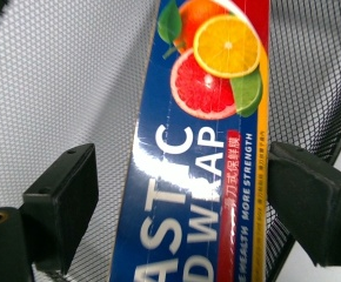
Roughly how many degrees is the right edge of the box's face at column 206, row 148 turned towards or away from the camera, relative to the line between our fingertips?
4° towards

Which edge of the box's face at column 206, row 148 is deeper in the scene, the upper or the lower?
Upper

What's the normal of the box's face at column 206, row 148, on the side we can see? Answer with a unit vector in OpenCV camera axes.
(-0.02, -0.29, -0.96)

